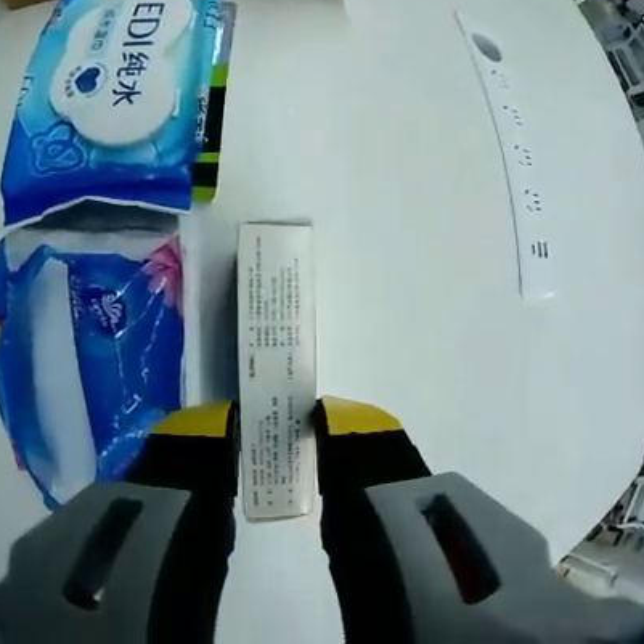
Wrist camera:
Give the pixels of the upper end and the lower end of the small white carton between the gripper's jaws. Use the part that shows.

(274, 223) and (279, 520)

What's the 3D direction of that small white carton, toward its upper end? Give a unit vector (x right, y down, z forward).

[-0.04, -1.00, 0.06]

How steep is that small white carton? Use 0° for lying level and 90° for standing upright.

7°

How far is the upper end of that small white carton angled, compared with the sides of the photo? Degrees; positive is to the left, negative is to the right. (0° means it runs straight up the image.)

1

